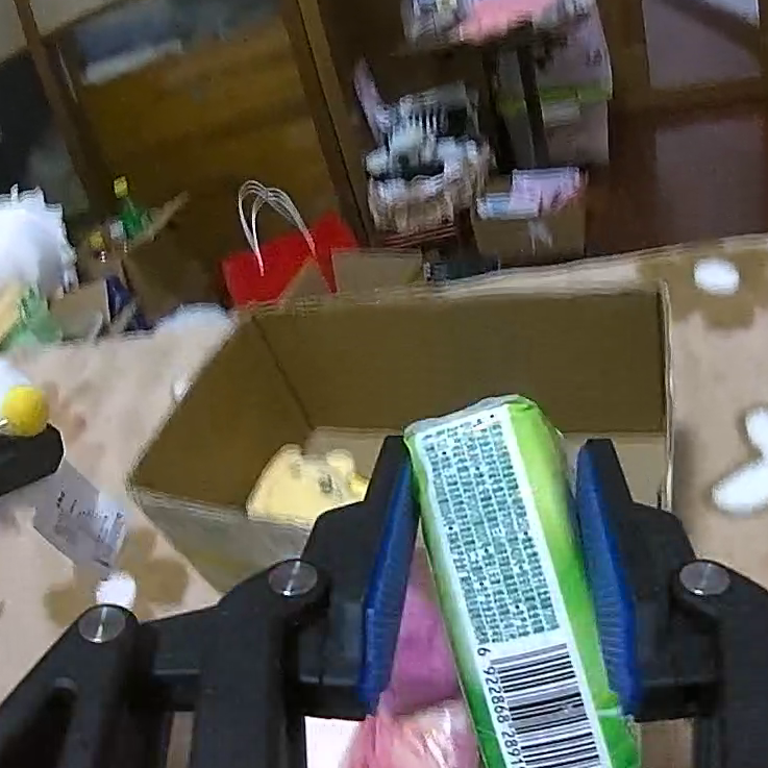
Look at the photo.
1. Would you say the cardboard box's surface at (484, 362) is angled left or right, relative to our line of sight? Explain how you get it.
Normal (right, down, forward): x=-0.33, y=0.69, z=-0.65
Result: left
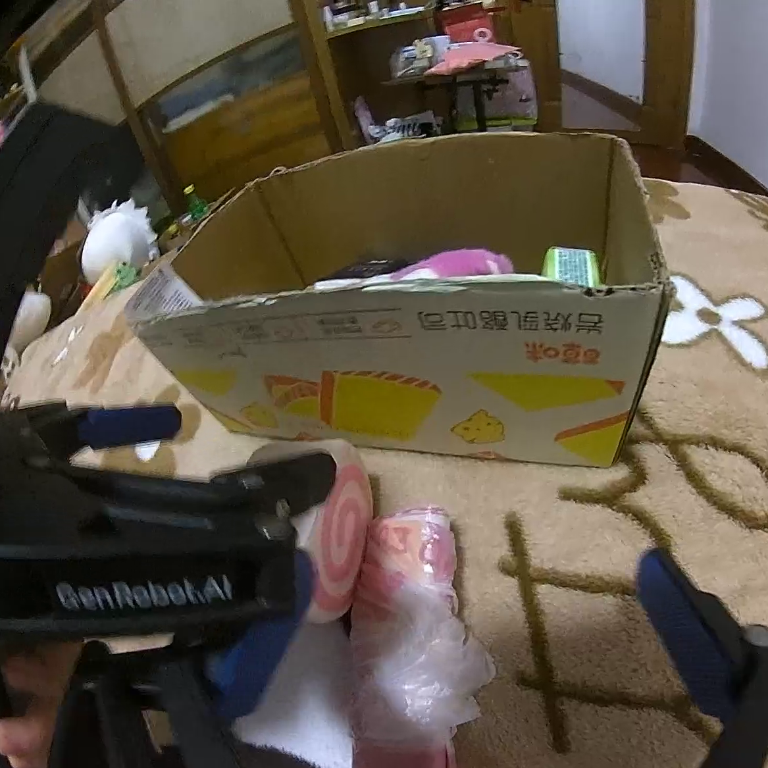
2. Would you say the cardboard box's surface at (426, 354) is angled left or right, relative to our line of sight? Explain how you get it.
Normal (right, down, forward): x=-0.26, y=0.81, z=-0.53
Result: left
